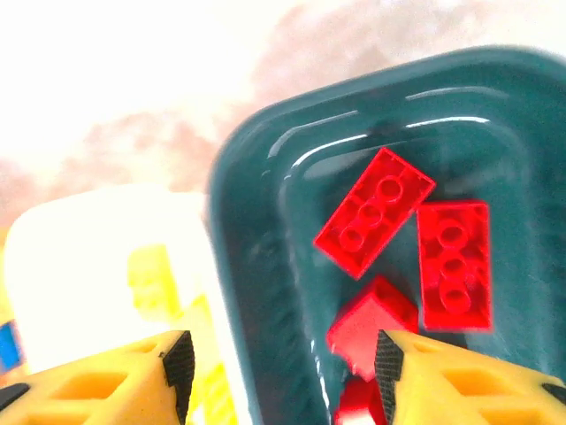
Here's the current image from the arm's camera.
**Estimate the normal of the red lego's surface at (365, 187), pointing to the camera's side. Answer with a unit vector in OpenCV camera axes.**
x=-0.41, y=0.06, z=-0.91

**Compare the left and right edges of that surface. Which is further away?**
Left

